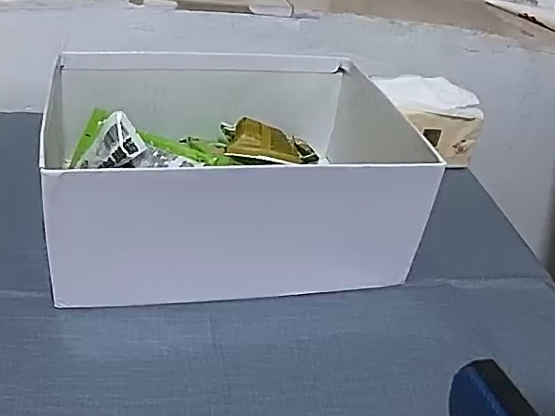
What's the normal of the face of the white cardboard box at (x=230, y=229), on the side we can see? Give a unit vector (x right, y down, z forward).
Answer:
(0.27, 0.59, -0.76)
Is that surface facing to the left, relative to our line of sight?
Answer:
no
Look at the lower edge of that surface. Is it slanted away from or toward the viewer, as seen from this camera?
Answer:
away
